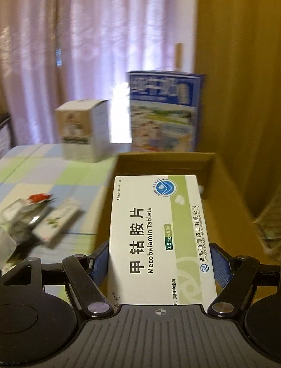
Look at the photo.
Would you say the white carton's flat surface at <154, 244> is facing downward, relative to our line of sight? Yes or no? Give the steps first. Normal (right, down, forward): x=-0.08, y=-0.67, z=-0.74
Result: no
